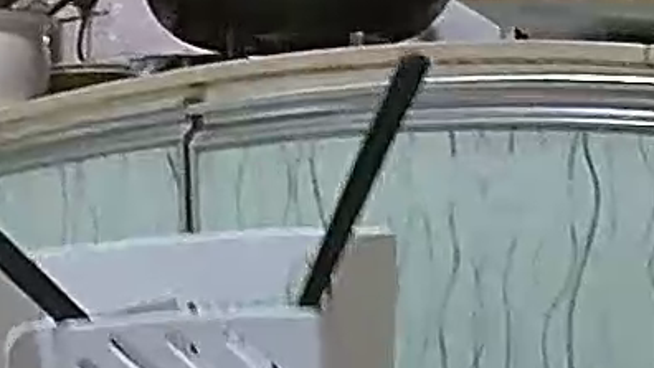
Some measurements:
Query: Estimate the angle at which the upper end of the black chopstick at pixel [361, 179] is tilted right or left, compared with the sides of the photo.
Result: right by 24 degrees
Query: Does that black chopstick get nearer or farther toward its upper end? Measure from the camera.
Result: nearer
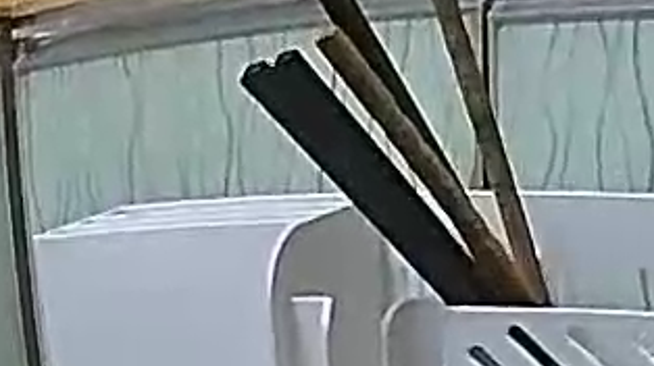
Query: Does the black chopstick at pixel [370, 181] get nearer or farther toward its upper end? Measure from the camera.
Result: nearer
